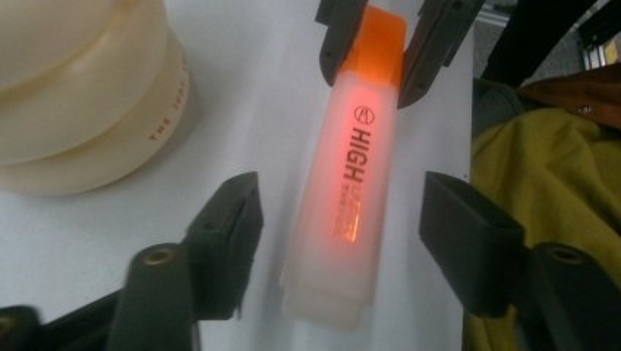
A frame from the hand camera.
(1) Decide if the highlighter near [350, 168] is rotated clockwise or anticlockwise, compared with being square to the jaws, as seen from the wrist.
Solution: clockwise
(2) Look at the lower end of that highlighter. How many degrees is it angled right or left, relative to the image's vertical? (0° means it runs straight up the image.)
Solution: 12 deg left
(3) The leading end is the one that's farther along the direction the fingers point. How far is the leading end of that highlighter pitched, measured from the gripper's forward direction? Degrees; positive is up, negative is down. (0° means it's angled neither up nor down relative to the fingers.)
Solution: 50
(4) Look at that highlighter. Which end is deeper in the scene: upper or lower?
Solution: the upper end
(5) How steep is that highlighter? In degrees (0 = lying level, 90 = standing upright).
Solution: 1 deg
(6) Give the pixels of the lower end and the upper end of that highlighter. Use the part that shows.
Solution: [318, 322] and [383, 8]
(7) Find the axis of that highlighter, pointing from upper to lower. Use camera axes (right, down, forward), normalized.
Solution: [-0.23, 0.90, -0.37]
